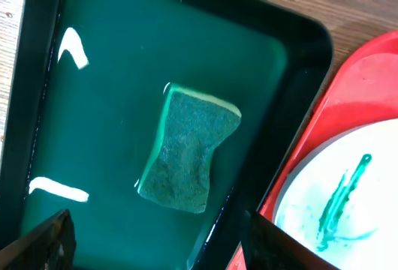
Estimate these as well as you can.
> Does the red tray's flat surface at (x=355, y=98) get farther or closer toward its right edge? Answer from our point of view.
farther
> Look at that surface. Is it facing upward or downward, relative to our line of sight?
down
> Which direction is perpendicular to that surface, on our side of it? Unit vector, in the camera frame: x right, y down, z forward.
x=0.17, y=0.30, z=-0.94
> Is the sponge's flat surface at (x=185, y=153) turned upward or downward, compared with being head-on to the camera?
down
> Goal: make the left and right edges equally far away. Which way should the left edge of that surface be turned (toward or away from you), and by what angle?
turn it away from me by 6°
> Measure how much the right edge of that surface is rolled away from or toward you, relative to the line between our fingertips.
toward by 1°
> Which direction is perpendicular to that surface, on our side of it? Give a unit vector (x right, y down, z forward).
x=0.14, y=0.31, z=-0.94
